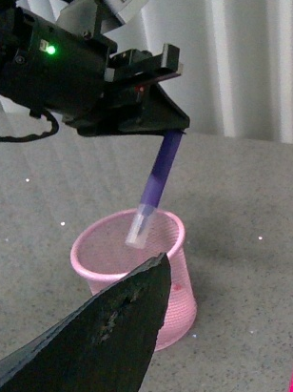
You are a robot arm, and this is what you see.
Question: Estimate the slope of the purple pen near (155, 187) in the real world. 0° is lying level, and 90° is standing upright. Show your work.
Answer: Ends: upper (177, 129); lower (132, 246)
Axis, lower to upper (right, down, forward): x=0.33, y=-0.93, z=-0.19
Up: x=-0.19, y=-0.84, z=-0.50
Result: 54°

